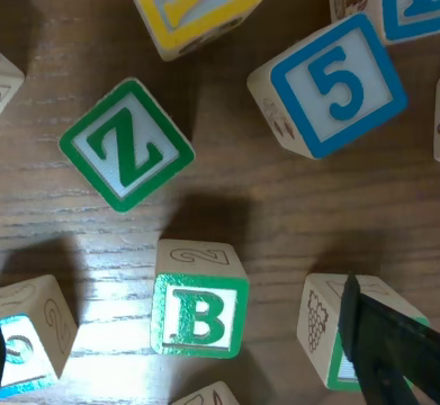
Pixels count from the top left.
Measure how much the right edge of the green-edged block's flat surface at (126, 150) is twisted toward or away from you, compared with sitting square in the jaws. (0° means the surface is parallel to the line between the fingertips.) 1 degree toward
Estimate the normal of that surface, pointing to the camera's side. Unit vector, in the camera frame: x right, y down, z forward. x=0.13, y=0.26, z=-0.96
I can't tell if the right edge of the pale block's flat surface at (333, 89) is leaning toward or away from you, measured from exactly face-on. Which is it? Away
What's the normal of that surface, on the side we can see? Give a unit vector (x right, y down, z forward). x=0.13, y=0.26, z=-0.96
